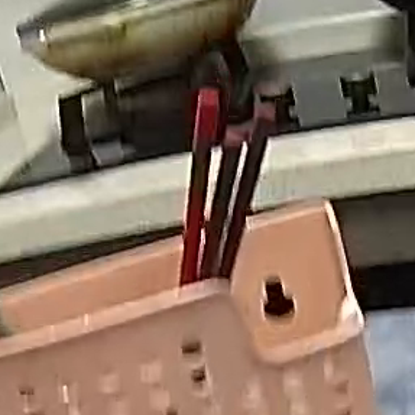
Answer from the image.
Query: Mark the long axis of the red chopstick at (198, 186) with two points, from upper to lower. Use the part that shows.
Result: (209, 87) and (187, 286)
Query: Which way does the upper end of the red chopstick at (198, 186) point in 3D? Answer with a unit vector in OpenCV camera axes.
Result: x=0.10, y=-0.89, z=-0.44
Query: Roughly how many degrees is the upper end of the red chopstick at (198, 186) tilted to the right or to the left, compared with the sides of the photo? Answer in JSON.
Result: {"direction": "right", "degrees": 6}
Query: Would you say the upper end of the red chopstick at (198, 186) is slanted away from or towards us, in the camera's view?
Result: towards
